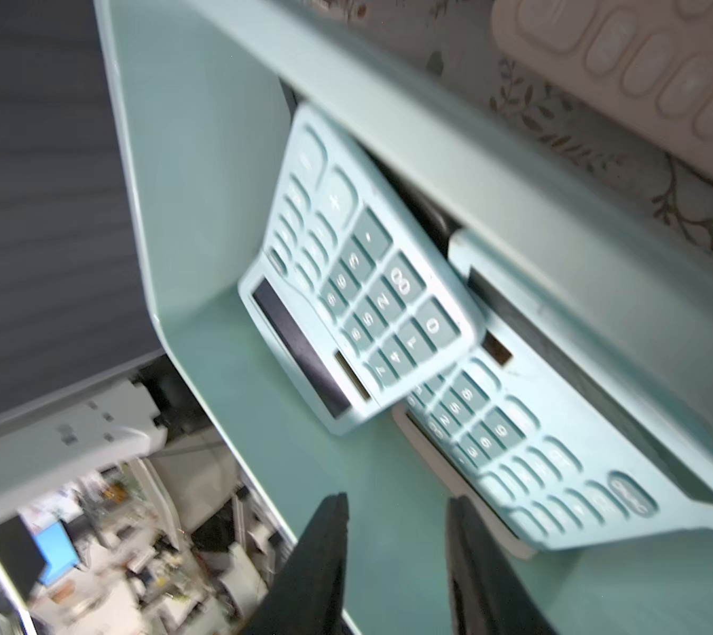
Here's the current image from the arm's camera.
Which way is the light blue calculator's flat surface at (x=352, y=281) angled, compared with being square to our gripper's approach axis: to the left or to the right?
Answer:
left
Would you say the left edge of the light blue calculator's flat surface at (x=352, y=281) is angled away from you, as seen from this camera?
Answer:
yes
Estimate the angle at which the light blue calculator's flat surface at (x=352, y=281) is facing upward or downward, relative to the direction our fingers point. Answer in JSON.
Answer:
{"direction": "down", "degrees": 6}
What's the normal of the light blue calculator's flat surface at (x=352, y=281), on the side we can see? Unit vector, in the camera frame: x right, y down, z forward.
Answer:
[-0.71, 0.42, -0.56]
